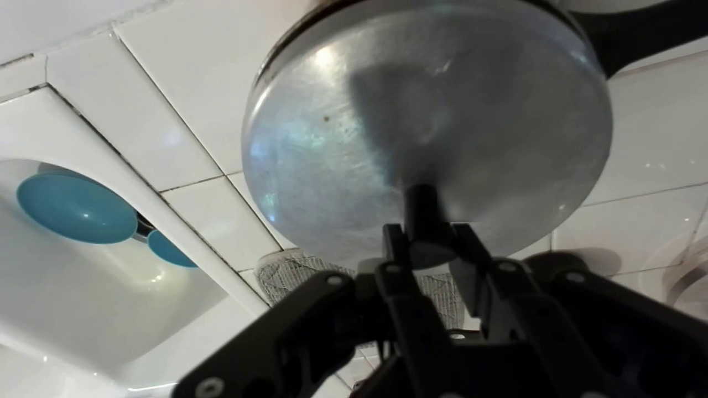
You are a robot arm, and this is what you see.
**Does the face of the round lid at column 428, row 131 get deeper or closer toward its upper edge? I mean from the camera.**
Closer

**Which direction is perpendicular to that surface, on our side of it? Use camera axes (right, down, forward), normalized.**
x=-0.03, y=0.72, z=-0.69

